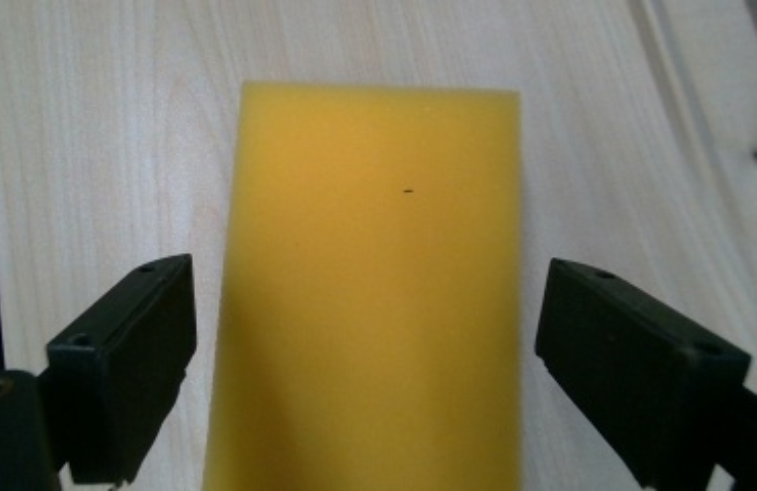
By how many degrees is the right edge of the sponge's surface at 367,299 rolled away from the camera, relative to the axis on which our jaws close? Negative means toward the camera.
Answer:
-3
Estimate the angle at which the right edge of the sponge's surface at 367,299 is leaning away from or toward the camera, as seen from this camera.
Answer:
3° away
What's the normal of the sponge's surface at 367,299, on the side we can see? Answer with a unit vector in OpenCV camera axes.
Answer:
x=0.07, y=-0.15, z=-0.99
